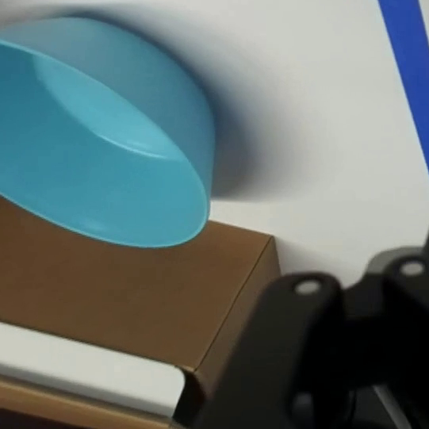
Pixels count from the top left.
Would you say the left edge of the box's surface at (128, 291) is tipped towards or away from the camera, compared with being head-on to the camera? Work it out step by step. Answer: Normal (right, down, forward): [-0.16, -0.64, -0.75]
Result: away
